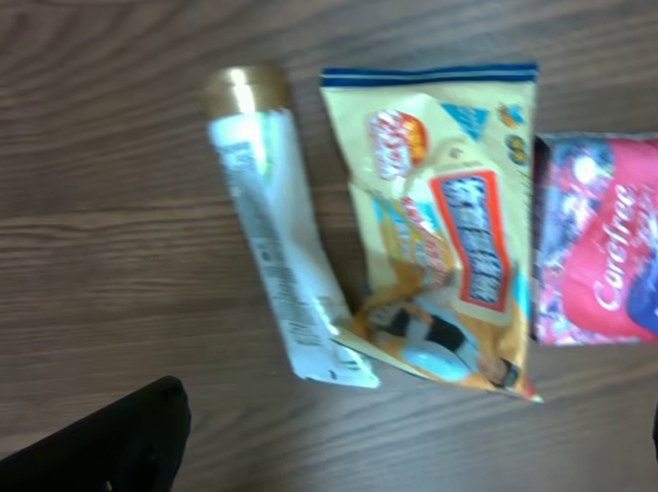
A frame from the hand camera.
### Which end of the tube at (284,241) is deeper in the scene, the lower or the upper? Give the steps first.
Ends: lower (334,403); upper (231,67)
Axis, upper to lower (right, down, forward): (0.25, 0.92, 0.30)
Result: the lower end

